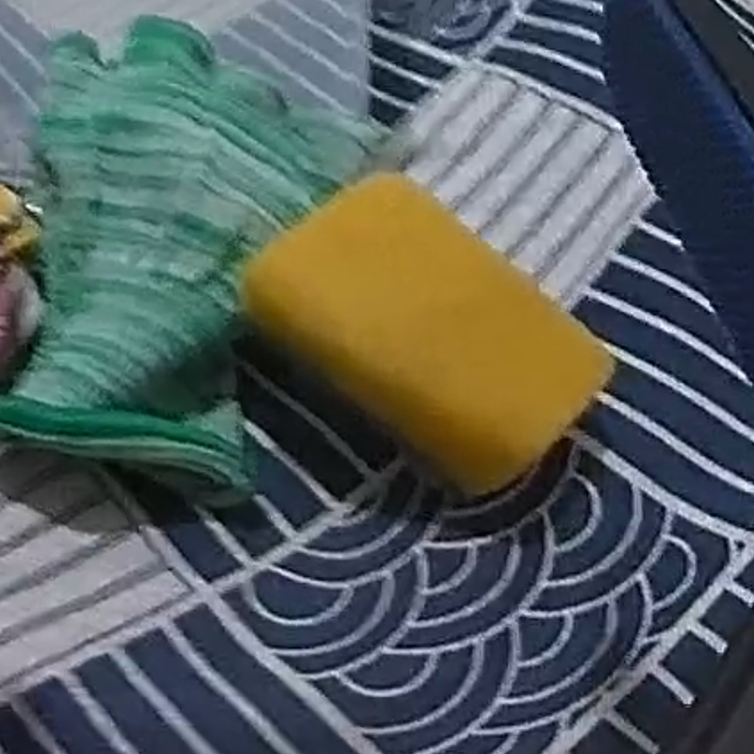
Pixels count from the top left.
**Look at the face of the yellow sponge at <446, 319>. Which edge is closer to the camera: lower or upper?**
Lower

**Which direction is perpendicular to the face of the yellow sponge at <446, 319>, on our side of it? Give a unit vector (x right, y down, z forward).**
[0.21, -0.26, -0.94]

